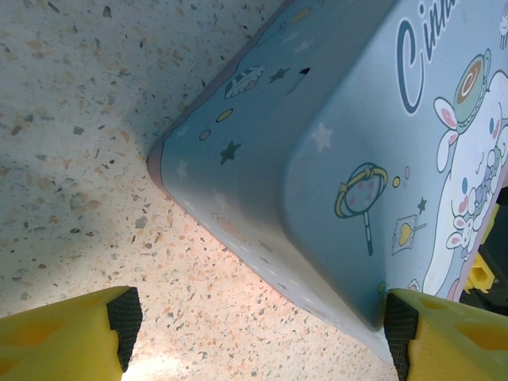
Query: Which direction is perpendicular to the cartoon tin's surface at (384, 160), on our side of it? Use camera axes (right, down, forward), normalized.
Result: x=0.61, y=0.16, z=-0.77
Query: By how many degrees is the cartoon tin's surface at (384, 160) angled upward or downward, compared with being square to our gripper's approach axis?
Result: up by 15°
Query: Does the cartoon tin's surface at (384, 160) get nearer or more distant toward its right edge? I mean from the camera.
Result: more distant
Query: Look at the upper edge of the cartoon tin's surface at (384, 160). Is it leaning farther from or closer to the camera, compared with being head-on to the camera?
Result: closer
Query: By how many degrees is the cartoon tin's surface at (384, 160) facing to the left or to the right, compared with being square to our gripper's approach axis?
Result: right by 40°
